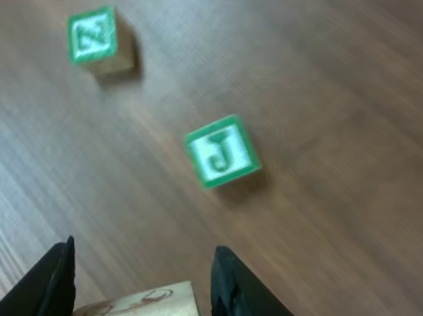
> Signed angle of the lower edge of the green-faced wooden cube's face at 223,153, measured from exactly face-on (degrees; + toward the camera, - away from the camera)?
2
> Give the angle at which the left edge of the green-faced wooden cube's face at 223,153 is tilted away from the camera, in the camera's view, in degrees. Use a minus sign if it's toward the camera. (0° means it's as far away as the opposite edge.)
6
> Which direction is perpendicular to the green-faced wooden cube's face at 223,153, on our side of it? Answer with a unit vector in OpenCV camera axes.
(-0.14, -0.02, -0.99)
